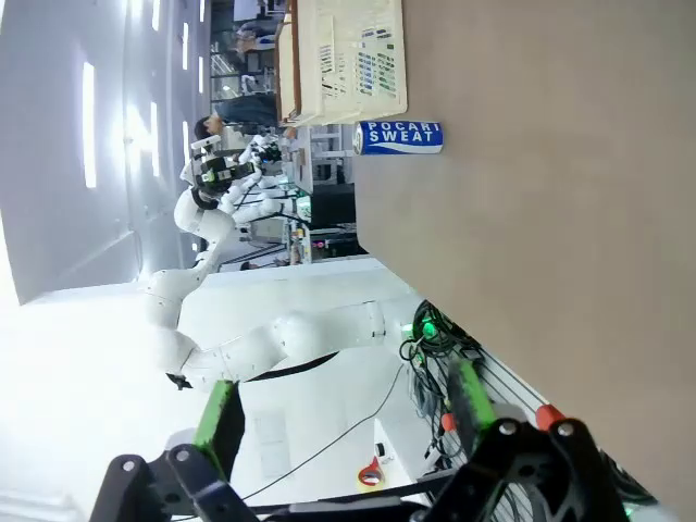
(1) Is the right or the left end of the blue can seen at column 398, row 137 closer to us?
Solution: the left end
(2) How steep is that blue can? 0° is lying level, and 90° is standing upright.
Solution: 89 degrees
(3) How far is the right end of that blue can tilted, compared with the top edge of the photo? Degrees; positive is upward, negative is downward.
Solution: 1
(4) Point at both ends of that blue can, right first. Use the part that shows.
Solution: column 443, row 137 and column 353, row 139
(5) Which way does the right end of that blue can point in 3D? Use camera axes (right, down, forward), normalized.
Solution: (0.96, -0.12, 0.23)
